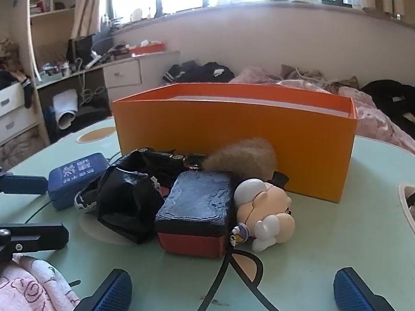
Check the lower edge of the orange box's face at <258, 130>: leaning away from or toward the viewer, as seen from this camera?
Away.
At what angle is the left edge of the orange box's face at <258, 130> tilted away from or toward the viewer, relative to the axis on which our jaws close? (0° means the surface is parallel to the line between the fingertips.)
Away by 25 degrees.
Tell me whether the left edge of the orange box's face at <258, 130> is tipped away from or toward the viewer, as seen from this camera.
Away.
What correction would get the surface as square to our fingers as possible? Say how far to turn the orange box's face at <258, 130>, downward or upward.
Turn it up by 21 degrees.
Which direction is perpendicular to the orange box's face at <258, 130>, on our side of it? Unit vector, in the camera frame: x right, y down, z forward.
[-0.49, 0.39, -0.78]
